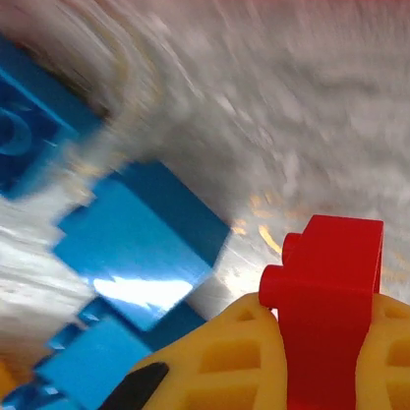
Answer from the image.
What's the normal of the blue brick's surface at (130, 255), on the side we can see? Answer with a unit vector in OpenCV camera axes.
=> x=-0.23, y=0.30, z=-0.93
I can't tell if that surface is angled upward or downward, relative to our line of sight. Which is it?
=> downward
